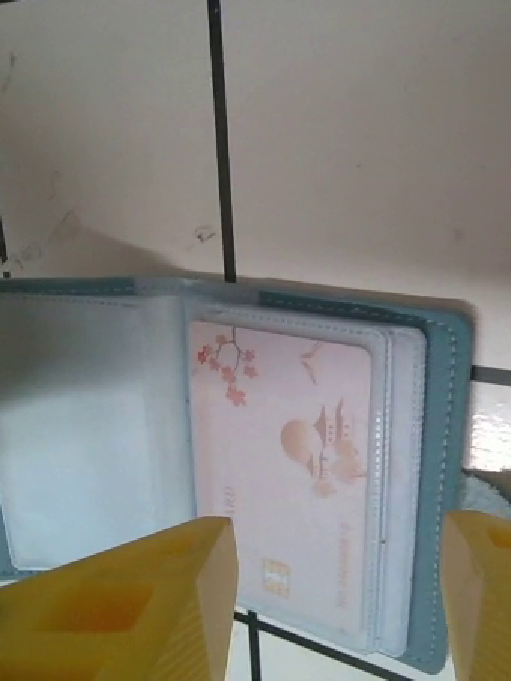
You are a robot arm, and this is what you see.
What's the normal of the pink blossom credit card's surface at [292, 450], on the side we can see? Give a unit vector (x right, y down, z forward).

[-0.53, 0.28, -0.80]

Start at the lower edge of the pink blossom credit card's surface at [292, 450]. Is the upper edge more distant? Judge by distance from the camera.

No.

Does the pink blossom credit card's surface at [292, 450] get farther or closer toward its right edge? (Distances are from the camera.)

Closer.

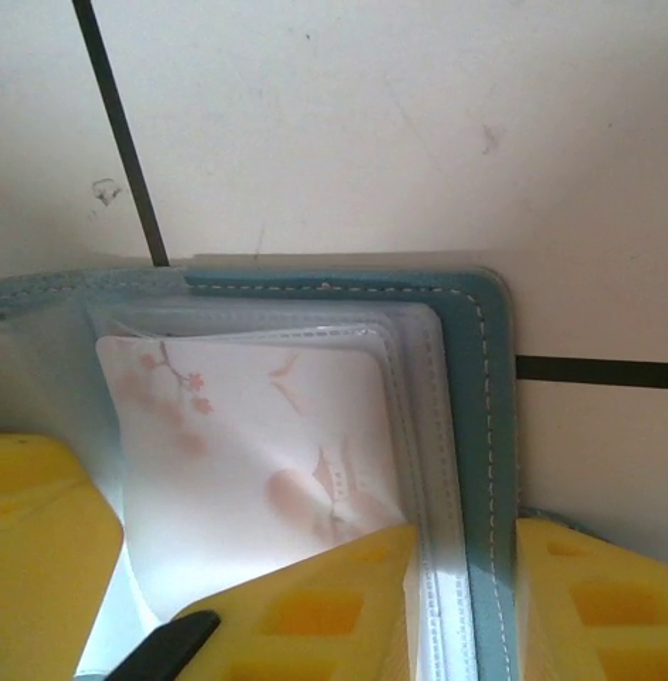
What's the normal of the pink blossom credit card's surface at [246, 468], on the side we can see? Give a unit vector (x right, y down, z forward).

[-0.48, 0.32, -0.82]

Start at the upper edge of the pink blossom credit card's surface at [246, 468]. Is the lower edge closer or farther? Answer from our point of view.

Farther.

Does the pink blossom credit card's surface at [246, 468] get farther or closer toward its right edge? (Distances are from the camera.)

Closer.

